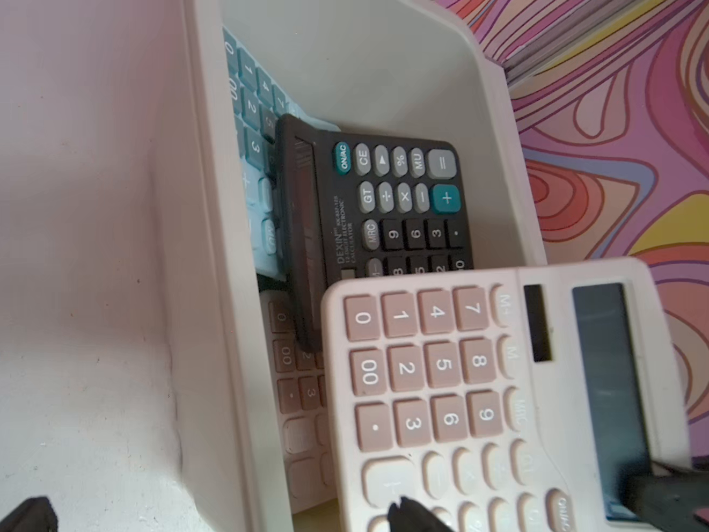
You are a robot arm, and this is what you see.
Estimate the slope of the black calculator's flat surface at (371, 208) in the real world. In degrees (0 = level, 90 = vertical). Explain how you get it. Normal (right, down, forward): (0.64, -0.22, -0.74)
Up: (0.72, -0.27, -0.64)
Result: 8°.
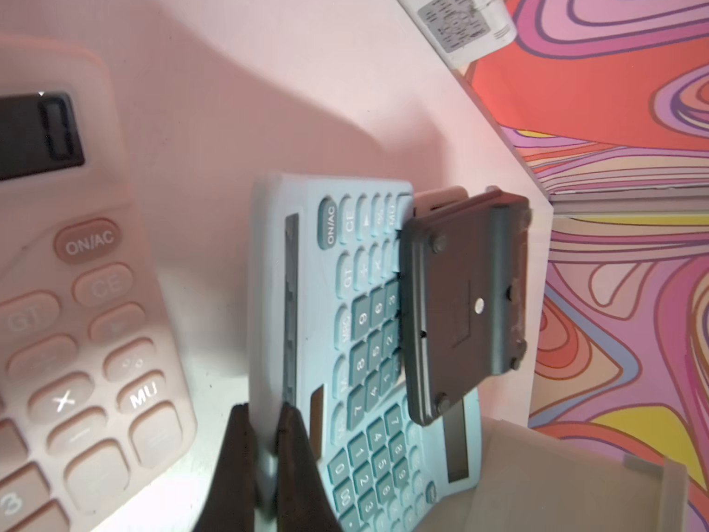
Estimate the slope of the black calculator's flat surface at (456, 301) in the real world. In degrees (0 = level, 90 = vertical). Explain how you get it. Normal (right, down, forward): (0.69, 0.14, -0.71)
Up: (0.80, 0.10, -0.60)
Result: 9°.
